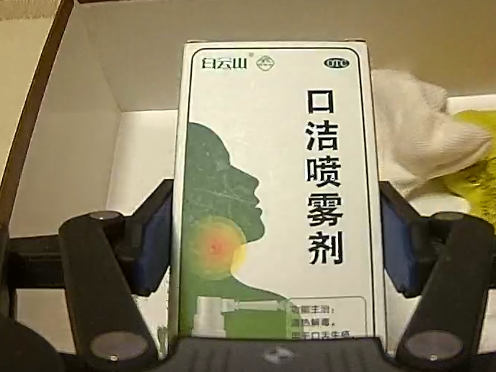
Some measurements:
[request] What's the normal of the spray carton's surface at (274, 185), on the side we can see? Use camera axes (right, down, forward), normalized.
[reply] x=-0.08, y=-0.23, z=-0.97
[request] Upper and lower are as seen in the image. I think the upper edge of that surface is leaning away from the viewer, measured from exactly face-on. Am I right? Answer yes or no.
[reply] Yes
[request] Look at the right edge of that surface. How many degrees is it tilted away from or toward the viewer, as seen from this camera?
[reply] Toward by 2°
